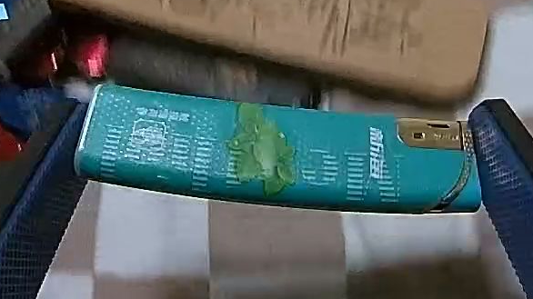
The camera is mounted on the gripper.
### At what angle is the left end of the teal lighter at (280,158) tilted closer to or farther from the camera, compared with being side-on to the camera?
Closer to the camera by 1 degree.

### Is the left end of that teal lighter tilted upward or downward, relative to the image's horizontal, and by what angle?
Upward by 5 degrees.

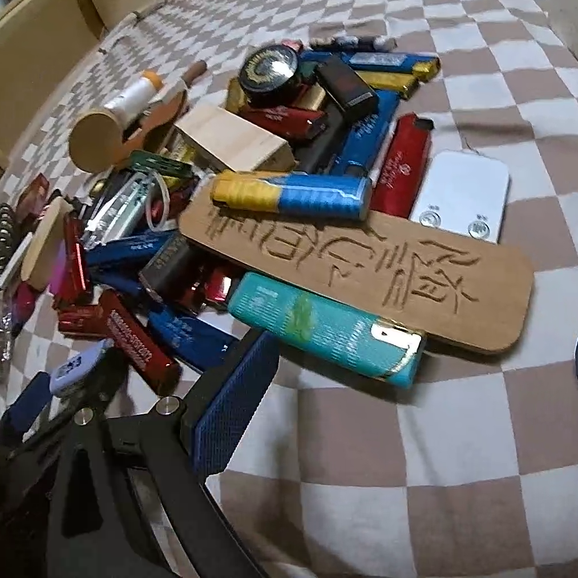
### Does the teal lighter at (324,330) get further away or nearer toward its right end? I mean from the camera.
Nearer.

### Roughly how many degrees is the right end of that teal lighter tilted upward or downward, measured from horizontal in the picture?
Downward by 23 degrees.

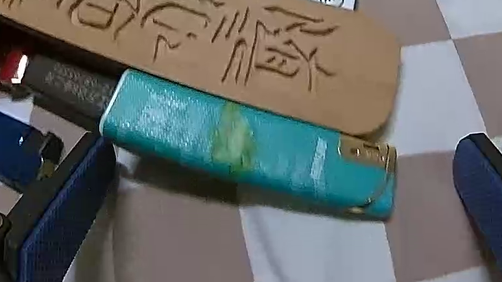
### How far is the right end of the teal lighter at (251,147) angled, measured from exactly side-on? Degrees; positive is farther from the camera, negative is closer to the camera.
-5

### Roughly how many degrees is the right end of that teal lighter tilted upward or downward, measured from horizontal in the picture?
Downward by 17 degrees.

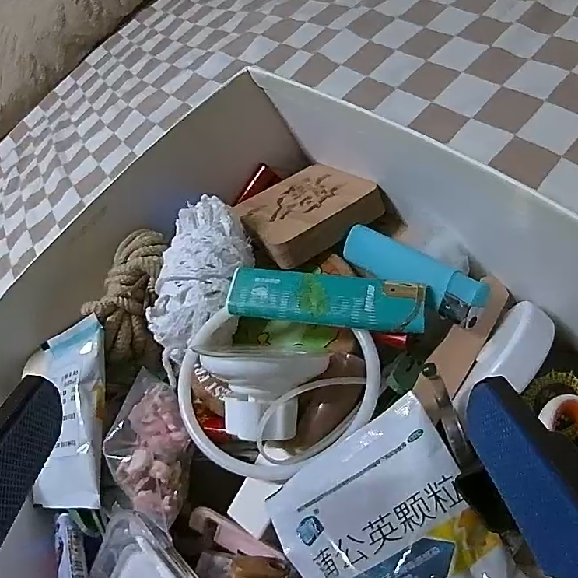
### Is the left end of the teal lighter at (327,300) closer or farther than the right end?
Farther.

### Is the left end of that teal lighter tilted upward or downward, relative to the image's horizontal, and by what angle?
Upward by 6 degrees.

